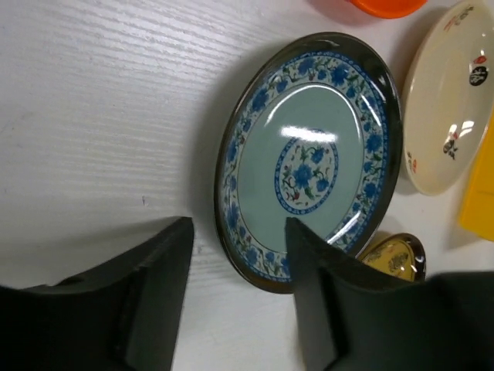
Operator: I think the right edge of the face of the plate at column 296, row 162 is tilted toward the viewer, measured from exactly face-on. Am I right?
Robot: no
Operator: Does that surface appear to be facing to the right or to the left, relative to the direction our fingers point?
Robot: right
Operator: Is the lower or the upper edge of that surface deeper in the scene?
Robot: lower
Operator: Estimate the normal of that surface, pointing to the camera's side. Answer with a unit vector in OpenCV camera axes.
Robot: (0.54, 0.26, -0.80)
